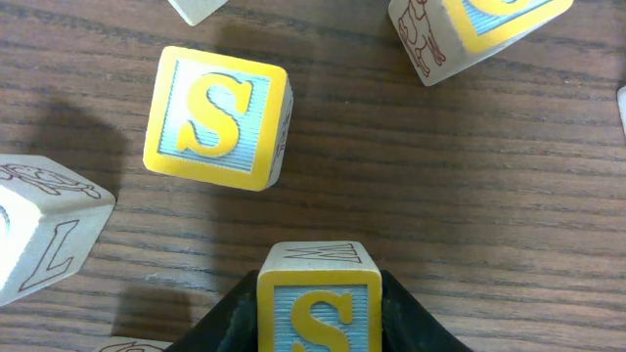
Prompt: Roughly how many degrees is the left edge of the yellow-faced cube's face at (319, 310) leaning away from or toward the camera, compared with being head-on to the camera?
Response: toward by 1 degree

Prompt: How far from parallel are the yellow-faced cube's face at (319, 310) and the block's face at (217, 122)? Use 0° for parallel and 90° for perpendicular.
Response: 5 degrees

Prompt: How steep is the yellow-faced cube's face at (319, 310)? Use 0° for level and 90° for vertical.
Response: 5 degrees

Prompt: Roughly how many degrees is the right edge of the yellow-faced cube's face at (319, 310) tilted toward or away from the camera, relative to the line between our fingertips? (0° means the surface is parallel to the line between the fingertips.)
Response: 0 degrees

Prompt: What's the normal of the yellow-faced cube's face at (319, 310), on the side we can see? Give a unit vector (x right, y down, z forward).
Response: (0.00, -0.06, -1.00)

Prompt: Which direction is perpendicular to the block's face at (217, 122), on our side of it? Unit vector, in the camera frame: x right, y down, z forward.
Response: (0.01, 0.02, -1.00)

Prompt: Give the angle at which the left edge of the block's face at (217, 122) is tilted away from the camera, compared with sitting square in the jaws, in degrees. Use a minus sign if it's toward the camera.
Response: -1

